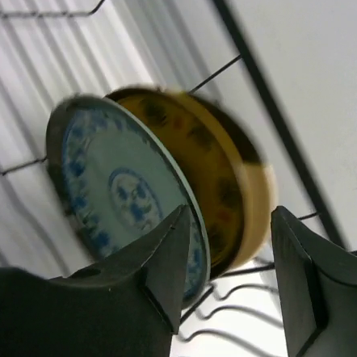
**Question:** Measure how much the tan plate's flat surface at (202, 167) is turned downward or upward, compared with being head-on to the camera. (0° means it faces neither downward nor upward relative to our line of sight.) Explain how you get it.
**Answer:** Normal (right, down, forward): (-0.52, 0.26, -0.82)
Result: Down by 15 degrees.

